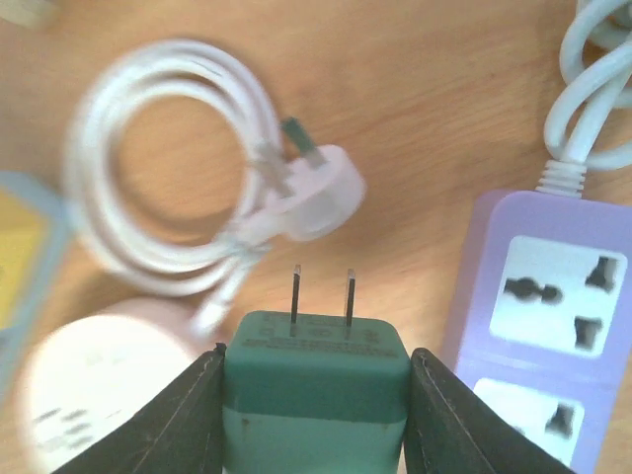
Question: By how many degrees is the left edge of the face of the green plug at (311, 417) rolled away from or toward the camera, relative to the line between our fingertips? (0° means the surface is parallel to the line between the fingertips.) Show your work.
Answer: Normal (right, down, forward): [0.00, 0.08, -1.00]
Line between the fingertips: [1.00, 0.00, 0.00]
Result: 0°

